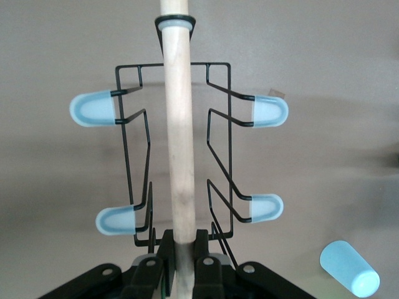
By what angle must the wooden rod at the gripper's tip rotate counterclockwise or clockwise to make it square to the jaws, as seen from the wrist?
0 deg.

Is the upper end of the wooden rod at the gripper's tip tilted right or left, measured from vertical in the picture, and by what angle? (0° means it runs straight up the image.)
Left by 3 deg.

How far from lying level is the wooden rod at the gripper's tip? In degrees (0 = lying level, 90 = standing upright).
0 deg.

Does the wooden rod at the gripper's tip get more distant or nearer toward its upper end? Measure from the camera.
Nearer.

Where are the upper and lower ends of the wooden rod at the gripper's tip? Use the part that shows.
<175, 26> and <187, 298>

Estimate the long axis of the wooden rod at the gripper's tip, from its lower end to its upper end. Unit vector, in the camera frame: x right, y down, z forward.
(-0.02, -0.98, -0.22)

